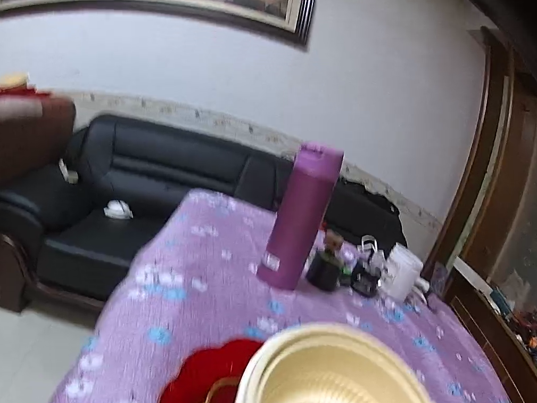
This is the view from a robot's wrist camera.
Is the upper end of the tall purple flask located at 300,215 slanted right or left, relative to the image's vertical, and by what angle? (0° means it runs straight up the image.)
right by 19°
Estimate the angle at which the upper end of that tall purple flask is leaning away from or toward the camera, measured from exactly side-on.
toward by 5°
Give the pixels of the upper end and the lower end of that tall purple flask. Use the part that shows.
323,143 and 273,287
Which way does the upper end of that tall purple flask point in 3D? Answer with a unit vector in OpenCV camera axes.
(0.33, -0.94, -0.08)
